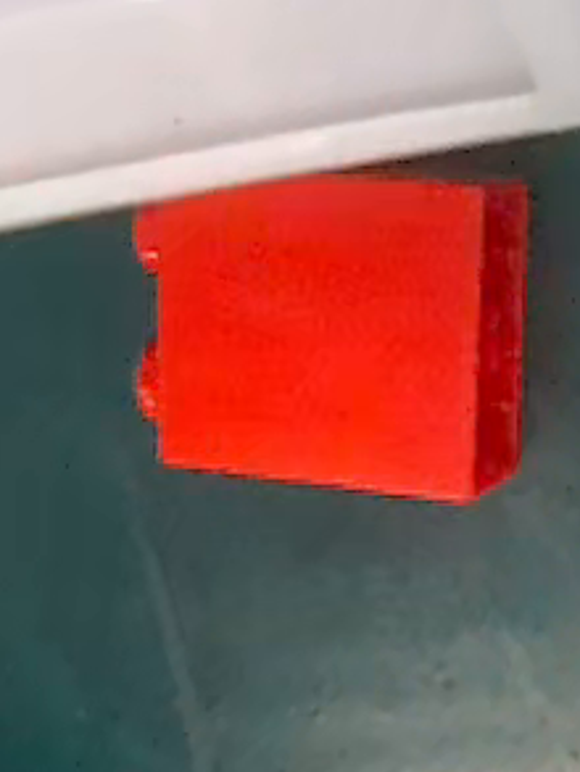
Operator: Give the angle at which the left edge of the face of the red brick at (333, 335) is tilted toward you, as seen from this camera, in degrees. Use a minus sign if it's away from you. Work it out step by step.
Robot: Normal (right, down, forward): (-0.42, 0.15, -0.90)
Result: -23
